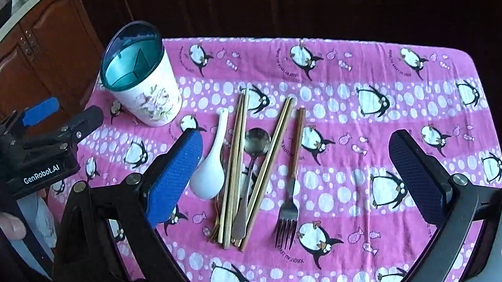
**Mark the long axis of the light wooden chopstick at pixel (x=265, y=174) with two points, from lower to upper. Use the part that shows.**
(x=240, y=250) and (x=290, y=96)

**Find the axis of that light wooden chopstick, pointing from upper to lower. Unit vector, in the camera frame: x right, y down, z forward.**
(-0.34, 0.86, -0.38)

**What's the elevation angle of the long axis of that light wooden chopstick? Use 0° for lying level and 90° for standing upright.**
0°.

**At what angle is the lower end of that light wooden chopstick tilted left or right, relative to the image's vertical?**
18° left.

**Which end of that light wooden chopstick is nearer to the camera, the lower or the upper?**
Lower.

